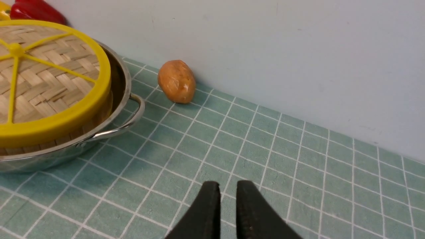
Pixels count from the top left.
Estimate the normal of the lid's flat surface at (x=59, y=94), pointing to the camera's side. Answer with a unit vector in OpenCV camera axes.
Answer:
[0.33, -0.59, -0.74]
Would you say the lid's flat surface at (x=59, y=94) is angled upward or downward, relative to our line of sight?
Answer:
Up.
